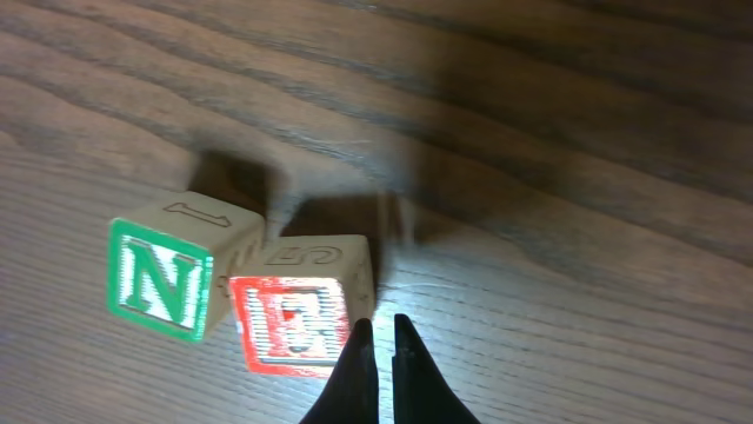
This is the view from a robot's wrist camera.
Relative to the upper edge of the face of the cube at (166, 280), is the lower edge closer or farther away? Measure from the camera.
Farther away.
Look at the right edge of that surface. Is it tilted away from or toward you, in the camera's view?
Toward me.
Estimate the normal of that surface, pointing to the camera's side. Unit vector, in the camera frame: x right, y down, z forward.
x=-0.16, y=0.26, z=-0.95
